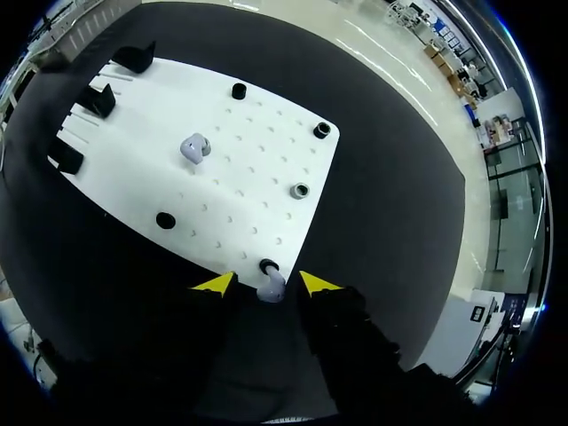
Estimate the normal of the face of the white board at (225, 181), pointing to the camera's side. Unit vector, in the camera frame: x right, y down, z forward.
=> x=0.29, y=-0.06, z=-0.96
